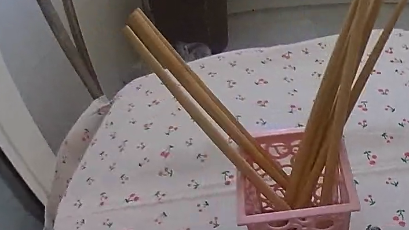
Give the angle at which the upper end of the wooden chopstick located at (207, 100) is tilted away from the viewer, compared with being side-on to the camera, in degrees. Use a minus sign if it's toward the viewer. -23
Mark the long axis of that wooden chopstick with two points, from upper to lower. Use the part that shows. (131, 14) and (290, 185)
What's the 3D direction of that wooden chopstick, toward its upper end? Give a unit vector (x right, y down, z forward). (-0.66, -0.65, -0.37)
